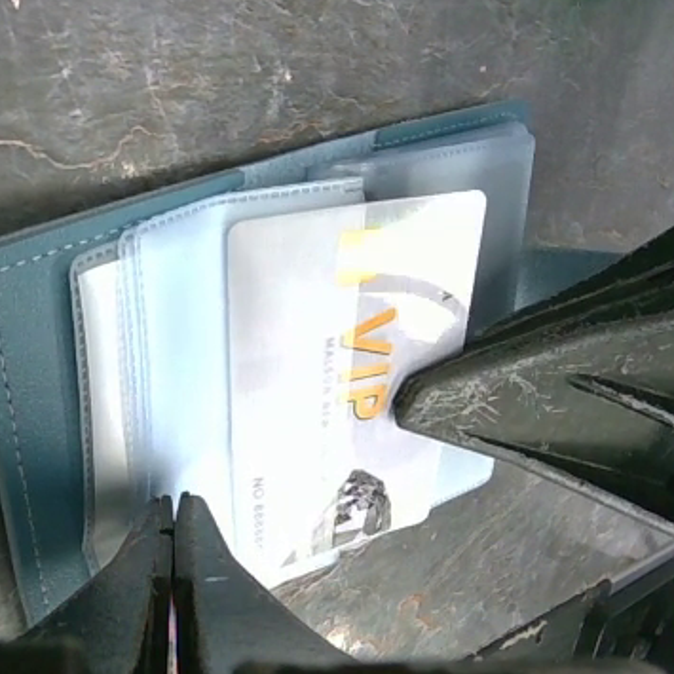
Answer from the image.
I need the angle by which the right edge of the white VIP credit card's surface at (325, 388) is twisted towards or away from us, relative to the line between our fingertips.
away by 29 deg
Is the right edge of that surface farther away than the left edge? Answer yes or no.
yes
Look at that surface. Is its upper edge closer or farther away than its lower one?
closer
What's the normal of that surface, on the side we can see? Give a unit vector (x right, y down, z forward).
[0.64, 0.31, -0.70]
